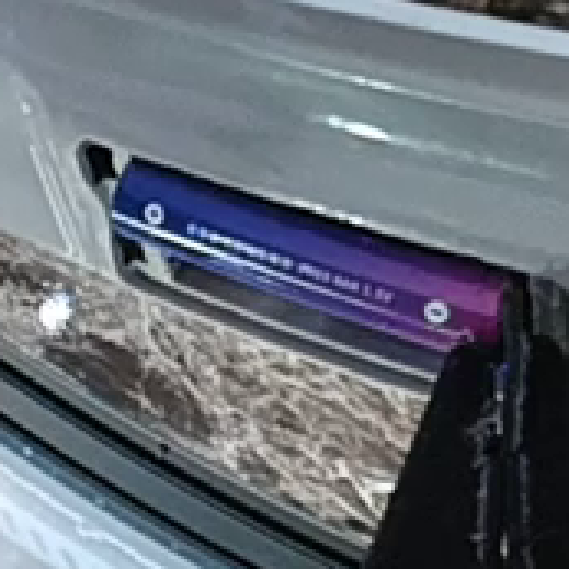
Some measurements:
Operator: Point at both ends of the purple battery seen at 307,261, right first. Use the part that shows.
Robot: 503,320 and 114,191
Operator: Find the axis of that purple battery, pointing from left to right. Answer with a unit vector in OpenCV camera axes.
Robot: [0.88, 0.30, -0.37]
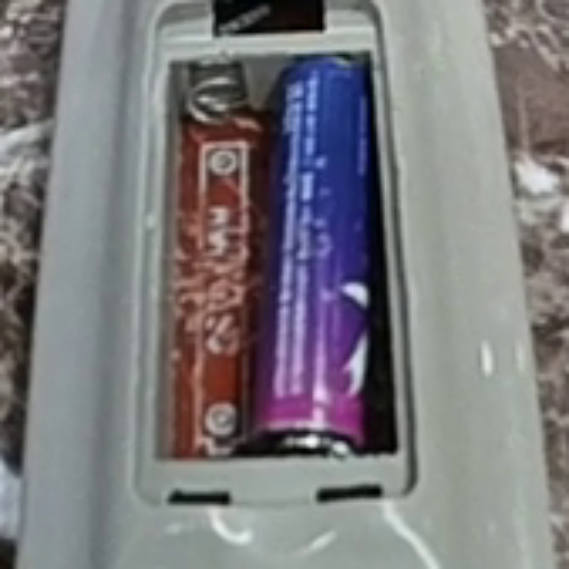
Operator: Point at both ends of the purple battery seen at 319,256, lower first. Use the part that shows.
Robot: 306,455 and 331,58
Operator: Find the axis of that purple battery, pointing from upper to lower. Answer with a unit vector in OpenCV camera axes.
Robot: [-0.07, 0.85, -0.52]
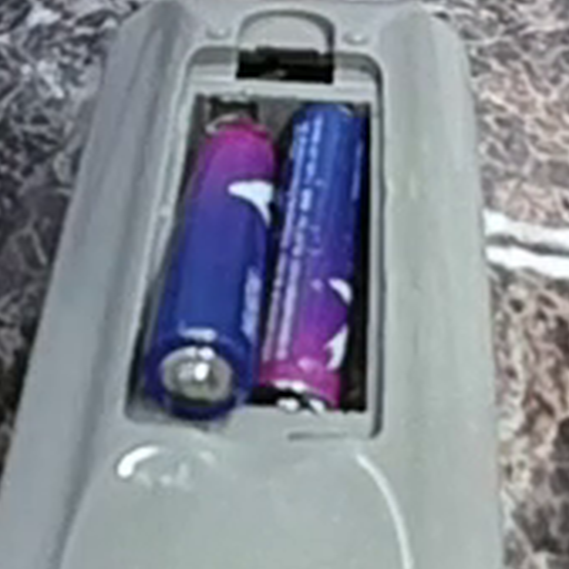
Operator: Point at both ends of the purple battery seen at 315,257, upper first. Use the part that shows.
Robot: 331,107 and 298,406
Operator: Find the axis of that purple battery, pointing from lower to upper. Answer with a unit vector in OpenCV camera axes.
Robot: [0.10, -0.76, 0.65]
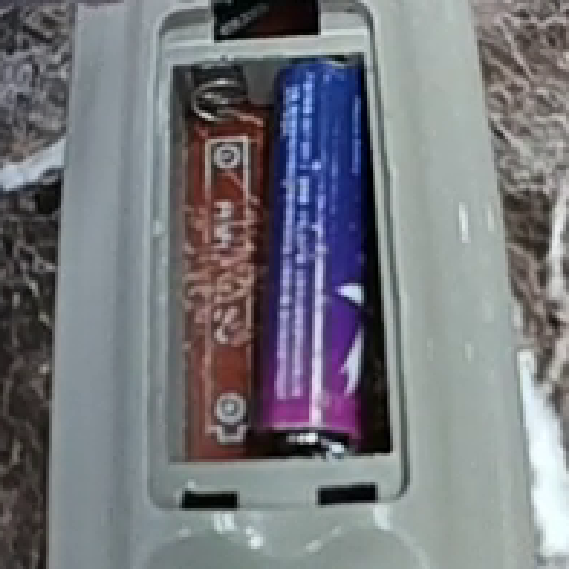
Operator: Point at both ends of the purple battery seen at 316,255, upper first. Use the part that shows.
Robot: 318,59 and 313,452
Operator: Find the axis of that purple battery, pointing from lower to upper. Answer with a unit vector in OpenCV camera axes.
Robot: [0.02, -0.93, 0.37]
